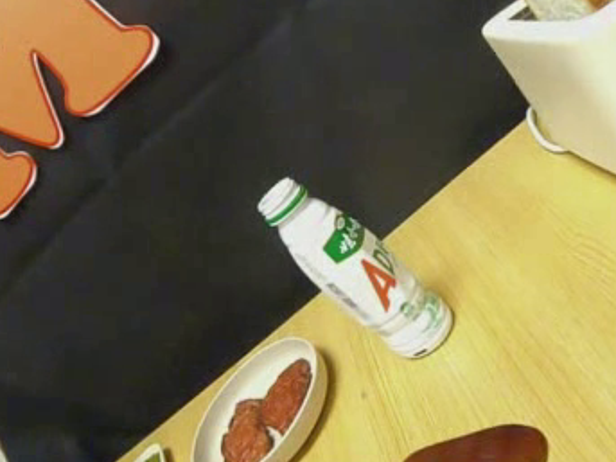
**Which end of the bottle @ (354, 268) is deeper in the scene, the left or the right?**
Right

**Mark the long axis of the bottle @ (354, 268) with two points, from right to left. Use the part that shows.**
(440, 345) and (270, 189)

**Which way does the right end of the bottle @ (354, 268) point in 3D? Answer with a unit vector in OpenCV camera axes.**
(0.68, 0.71, 0.16)

